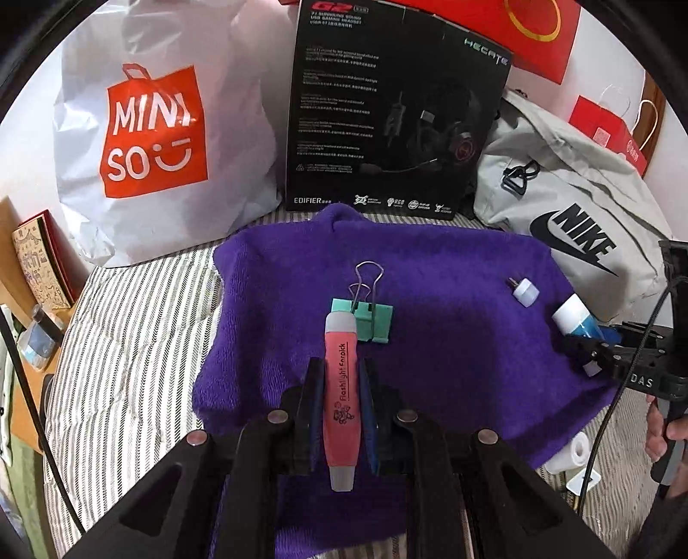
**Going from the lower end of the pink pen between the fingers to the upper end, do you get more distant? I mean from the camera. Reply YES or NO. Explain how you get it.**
Ends: upper (340, 311); lower (342, 491)
Axis, lower to upper (right, down, forward): [-0.02, -0.80, 0.60]
Result: YES

